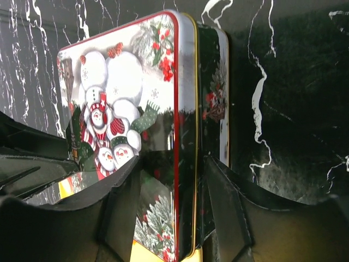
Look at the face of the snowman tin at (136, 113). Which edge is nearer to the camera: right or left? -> Right
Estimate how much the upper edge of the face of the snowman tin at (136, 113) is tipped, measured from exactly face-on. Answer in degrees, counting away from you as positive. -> -6
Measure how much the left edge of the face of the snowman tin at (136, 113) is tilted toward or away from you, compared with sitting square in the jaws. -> 39 degrees away
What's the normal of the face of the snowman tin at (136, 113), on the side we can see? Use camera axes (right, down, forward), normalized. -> x=-0.63, y=0.13, z=-0.76
